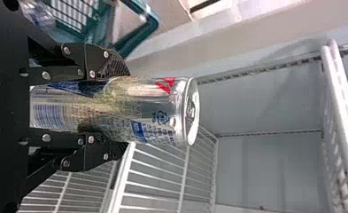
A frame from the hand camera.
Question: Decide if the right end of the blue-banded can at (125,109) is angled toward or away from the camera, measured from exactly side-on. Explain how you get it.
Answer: Ends: right (199,115); left (29,102)
Axis, left to right (right, down, forward): x=0.96, y=0.07, z=-0.28
Result: toward

